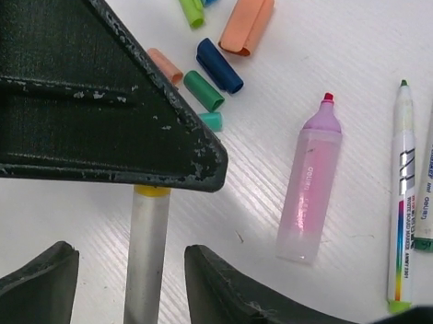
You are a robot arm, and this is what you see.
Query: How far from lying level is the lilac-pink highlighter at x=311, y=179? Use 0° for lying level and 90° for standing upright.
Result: 1 degree
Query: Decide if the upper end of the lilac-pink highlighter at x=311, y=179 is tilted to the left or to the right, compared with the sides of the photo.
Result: Right
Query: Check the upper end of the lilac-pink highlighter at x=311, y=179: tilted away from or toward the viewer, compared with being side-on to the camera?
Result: Away
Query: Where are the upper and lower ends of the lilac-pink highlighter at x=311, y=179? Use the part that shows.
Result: x=329, y=93 and x=293, y=260
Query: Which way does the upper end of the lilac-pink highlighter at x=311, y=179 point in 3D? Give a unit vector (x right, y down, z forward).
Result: x=0.20, y=-0.96, z=0.20
